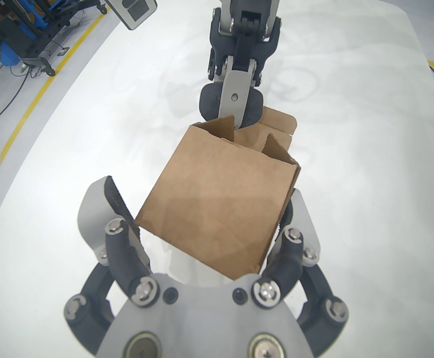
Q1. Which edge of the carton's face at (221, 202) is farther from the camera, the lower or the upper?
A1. The upper edge.

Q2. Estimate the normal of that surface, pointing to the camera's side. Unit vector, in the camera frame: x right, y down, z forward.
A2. [-0.01, -0.34, -0.94]

